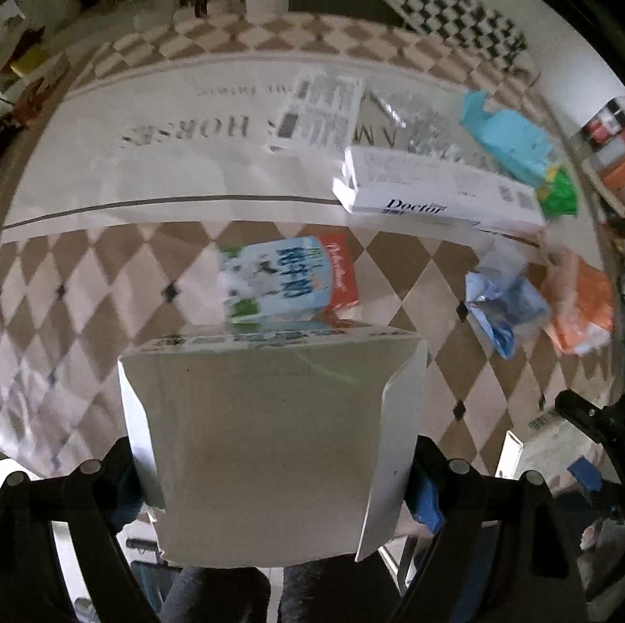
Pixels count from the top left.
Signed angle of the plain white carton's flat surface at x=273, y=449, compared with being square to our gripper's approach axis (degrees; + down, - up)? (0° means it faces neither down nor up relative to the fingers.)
-12
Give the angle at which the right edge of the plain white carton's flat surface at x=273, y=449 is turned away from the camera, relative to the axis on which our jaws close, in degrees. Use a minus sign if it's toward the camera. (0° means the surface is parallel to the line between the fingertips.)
0
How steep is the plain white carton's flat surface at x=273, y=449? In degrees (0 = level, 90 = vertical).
10°
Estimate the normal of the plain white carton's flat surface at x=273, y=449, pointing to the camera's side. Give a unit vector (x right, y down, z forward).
[0.13, 0.01, -0.99]
